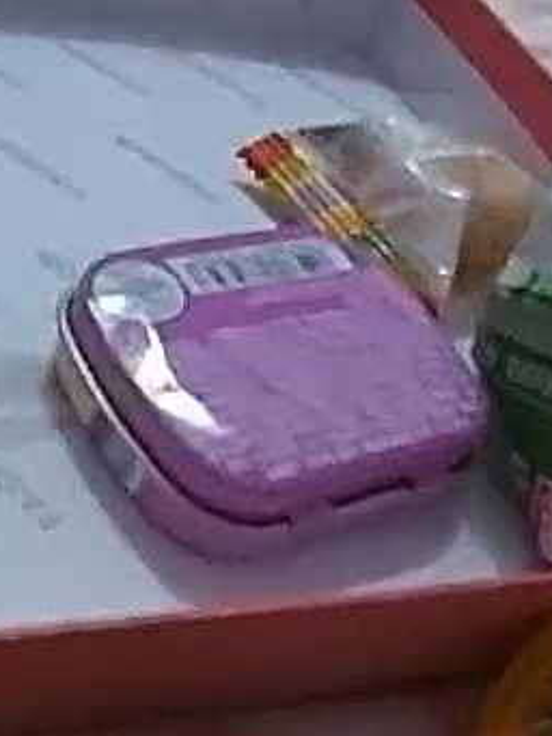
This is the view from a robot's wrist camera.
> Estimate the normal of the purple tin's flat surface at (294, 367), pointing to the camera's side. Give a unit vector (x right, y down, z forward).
x=0.38, y=-0.65, z=-0.65
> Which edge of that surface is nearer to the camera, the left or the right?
left
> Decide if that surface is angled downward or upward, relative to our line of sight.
up
